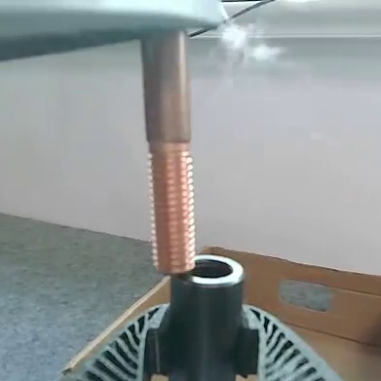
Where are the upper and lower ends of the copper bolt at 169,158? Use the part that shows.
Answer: 166,31 and 172,273
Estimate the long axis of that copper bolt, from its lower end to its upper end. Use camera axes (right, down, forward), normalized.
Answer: (-0.01, -1.00, -0.05)
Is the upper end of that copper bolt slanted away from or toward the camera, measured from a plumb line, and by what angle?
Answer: 14 deg away from the camera
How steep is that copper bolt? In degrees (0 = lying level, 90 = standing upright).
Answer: 75 deg
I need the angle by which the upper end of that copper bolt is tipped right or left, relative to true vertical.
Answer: 3 deg right
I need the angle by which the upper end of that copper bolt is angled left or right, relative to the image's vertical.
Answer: 1 deg left
